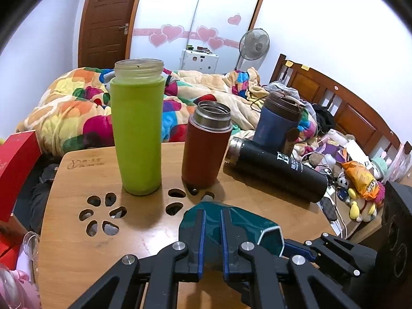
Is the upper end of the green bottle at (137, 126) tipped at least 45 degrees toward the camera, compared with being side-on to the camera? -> no
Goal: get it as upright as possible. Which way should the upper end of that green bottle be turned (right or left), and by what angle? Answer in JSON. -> {"turn": "right", "degrees": 1}
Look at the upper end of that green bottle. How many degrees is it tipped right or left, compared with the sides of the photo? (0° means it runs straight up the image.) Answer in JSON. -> {"direction": "left", "degrees": 3}
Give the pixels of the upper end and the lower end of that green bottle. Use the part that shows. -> (138, 58) and (145, 195)
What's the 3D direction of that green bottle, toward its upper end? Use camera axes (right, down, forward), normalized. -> (0.17, -0.79, -0.59)
